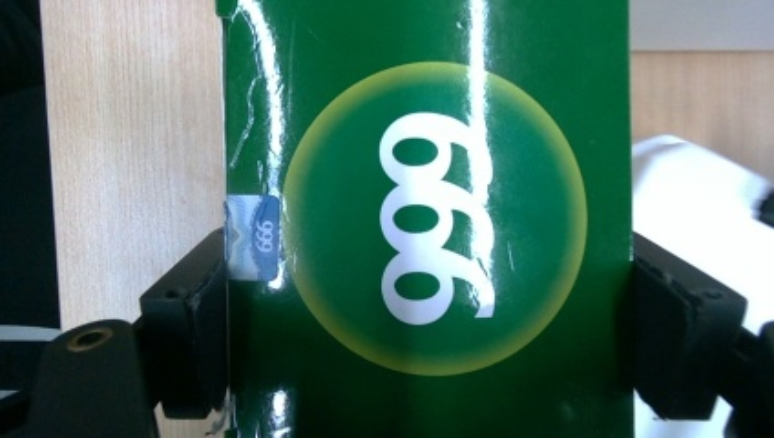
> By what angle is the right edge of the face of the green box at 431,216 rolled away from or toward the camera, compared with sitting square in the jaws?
0°.
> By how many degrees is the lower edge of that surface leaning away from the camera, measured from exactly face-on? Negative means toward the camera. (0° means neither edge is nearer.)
0
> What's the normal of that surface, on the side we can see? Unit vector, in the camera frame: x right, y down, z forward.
(0.01, 0.01, -1.00)
